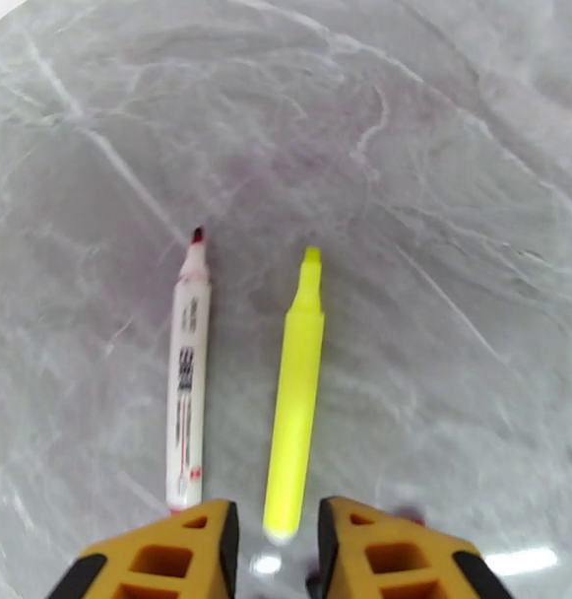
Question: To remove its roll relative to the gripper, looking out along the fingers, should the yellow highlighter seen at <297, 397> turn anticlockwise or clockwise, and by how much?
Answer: Turn it anticlockwise by 7 degrees.

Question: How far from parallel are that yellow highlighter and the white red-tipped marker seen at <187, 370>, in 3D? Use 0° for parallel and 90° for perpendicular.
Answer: 3 degrees.

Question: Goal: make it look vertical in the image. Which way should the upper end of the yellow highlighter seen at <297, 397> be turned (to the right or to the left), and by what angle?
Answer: Turn it left by 7 degrees.

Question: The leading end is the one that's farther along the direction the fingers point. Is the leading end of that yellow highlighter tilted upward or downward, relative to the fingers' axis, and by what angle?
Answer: Up by 59 degrees.

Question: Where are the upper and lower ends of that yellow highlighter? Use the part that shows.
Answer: <313, 247> and <279, 543>

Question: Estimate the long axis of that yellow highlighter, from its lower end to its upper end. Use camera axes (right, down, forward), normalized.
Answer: (0.11, -0.99, 0.08)

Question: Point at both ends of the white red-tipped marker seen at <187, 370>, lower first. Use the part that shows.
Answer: <185, 511> and <197, 227>

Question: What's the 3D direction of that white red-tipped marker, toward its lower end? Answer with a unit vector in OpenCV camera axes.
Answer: (-0.06, 1.00, -0.07)

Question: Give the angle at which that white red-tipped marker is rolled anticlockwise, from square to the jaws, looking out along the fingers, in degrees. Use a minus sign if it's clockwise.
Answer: -4

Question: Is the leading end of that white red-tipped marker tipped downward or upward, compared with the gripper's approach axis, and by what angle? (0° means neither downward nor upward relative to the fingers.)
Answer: Up by 60 degrees.

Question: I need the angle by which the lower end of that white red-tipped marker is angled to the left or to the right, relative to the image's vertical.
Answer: Left by 2 degrees.

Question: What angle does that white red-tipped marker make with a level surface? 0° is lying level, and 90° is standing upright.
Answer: 0 degrees.

